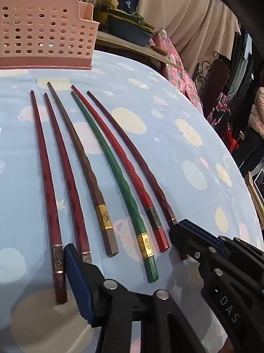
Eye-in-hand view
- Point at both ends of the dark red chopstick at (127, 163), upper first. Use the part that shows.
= (72, 85) and (165, 250)
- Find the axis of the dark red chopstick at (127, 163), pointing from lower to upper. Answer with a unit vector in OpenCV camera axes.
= [-0.45, -0.81, 0.39]
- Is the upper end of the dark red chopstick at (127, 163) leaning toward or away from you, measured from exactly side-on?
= Away.
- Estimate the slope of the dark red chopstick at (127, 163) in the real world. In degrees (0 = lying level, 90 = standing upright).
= 0 degrees.
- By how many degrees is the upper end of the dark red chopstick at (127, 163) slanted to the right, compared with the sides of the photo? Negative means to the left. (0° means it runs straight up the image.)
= -30
